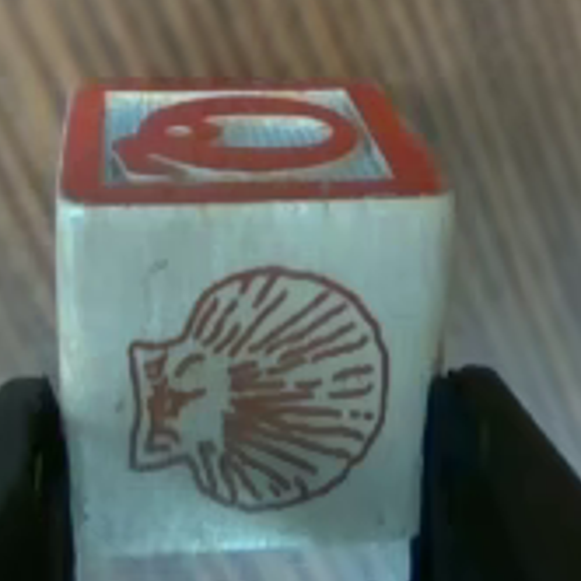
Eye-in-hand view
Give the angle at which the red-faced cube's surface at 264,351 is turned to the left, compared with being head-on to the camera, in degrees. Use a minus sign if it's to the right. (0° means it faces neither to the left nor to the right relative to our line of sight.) -5
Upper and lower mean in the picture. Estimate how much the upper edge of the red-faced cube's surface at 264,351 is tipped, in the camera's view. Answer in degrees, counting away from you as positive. -26
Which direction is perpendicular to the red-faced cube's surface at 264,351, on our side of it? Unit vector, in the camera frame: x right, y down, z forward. [0.10, 0.40, -0.91]
